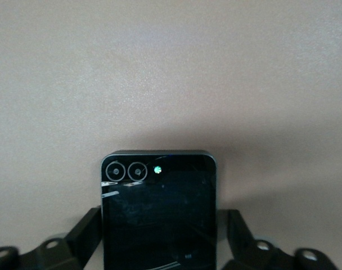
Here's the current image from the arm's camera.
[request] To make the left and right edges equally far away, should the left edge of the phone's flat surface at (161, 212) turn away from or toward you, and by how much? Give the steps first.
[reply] Normal (right, down, forward): (-0.01, 0.04, -1.00)
Result: turn it toward me by 3°
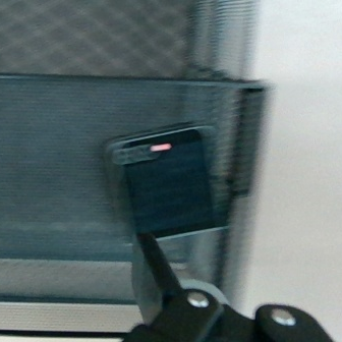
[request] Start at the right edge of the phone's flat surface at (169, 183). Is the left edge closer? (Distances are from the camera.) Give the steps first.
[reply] Normal (right, down, forward): (0.25, 0.28, -0.93)
Result: yes
